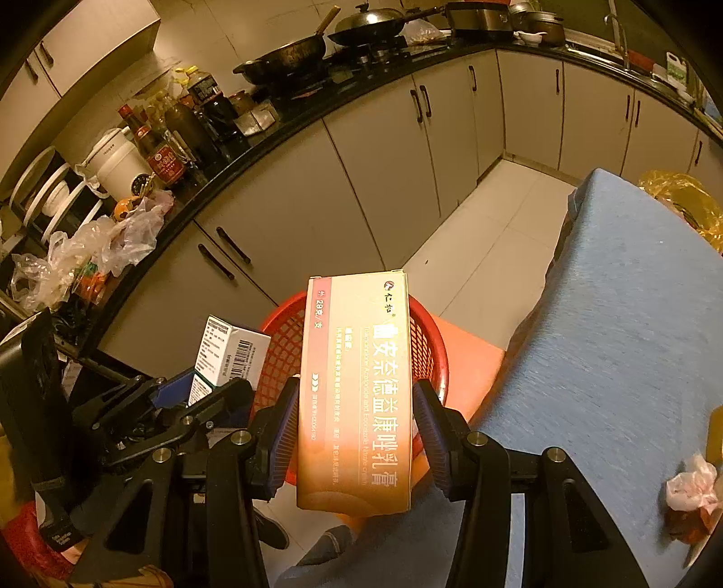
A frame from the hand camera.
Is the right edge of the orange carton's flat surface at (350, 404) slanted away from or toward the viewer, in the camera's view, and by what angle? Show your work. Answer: Normal (right, down, forward): [-0.13, -0.43, -0.90]
Result: 9° toward the viewer.
